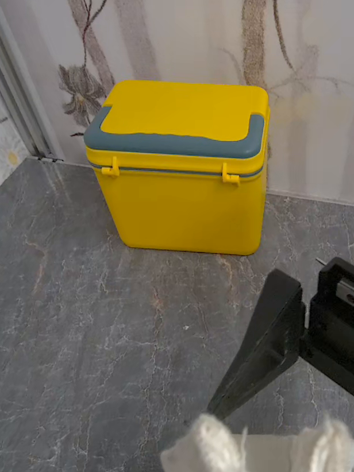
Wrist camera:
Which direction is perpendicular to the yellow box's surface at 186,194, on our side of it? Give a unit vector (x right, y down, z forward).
x=-0.20, y=0.70, z=-0.68
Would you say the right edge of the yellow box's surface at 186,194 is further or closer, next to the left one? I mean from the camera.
closer
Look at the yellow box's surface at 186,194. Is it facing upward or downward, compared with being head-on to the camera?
downward
